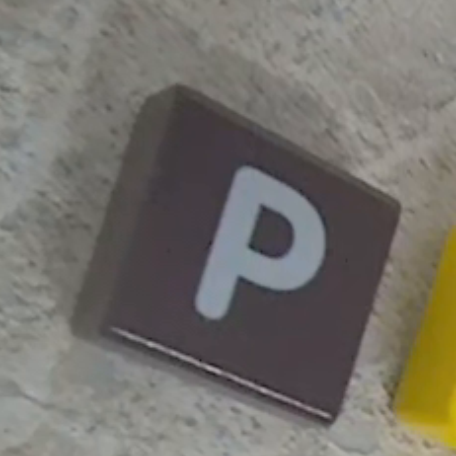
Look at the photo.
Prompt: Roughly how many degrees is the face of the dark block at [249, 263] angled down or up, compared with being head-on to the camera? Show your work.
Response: Normal (right, down, forward): [0.29, -0.07, -0.95]
Result: 3 degrees up

